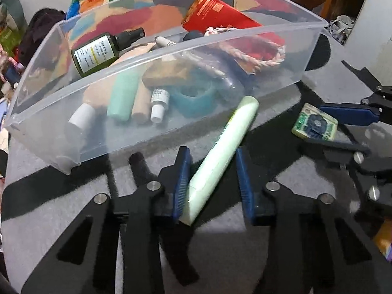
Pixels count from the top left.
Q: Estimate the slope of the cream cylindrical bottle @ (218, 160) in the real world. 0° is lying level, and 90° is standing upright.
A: 0 degrees.
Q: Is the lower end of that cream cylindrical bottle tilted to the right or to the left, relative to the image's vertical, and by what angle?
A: To the left by 30 degrees.
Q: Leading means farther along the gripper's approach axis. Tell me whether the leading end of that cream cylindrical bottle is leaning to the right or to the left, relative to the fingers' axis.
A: To the right.
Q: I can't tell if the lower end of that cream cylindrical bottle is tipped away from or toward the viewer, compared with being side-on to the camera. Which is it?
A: Toward the viewer.
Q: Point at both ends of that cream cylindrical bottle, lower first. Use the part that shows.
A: (180, 221) and (252, 97)
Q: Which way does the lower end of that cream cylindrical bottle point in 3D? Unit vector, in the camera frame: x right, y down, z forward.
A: x=-0.52, y=0.78, z=-0.34
